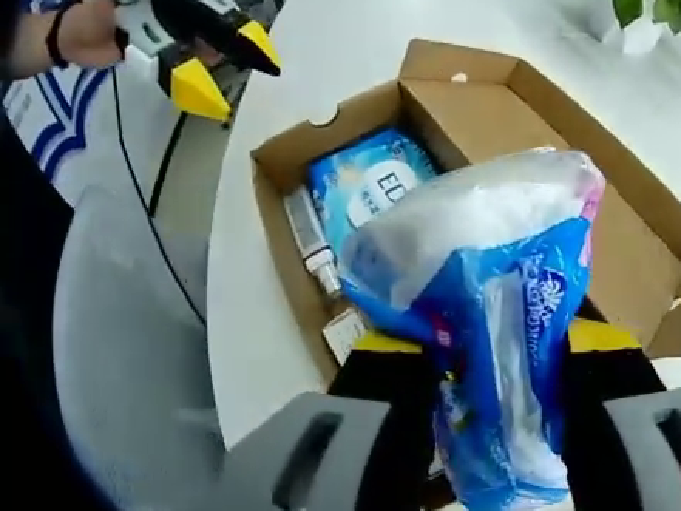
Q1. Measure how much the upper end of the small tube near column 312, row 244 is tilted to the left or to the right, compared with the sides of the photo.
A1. 23° to the left.

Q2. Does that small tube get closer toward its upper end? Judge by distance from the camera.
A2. No.

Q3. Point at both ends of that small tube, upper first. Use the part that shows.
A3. column 292, row 190 and column 336, row 296

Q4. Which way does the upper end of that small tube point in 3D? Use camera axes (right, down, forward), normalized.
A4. x=-0.40, y=-0.82, z=0.41

